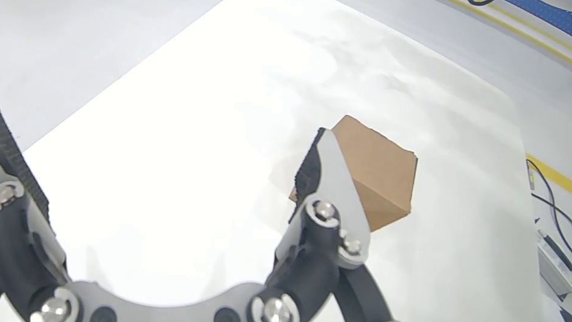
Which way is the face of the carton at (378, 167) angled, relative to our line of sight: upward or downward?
Up
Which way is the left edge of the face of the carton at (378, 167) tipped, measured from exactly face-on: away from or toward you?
Toward
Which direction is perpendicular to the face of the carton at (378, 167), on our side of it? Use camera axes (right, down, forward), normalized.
x=0.42, y=-0.49, z=-0.76
